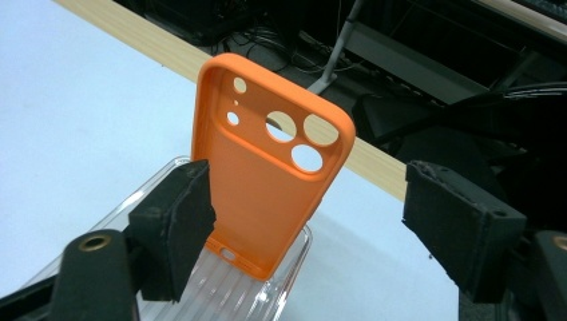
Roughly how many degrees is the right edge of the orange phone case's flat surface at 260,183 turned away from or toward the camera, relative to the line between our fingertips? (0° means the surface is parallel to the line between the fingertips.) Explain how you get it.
Normal (right, down, forward): [-0.41, 0.53, -0.74]
Line between the fingertips: [1.00, 0.01, 0.01]
Result: 24 degrees toward
